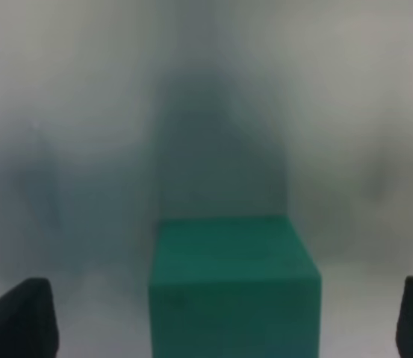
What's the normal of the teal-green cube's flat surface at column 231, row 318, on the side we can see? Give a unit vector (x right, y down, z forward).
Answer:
x=0.03, y=0.20, z=-0.98
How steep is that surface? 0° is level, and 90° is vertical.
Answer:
4 deg
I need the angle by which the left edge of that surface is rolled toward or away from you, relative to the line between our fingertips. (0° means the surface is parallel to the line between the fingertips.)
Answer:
3 deg toward me
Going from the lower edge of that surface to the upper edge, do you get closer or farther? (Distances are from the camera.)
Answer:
closer
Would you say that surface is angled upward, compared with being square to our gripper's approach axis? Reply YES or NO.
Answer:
YES
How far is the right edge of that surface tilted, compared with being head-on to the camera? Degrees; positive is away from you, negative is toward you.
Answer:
5
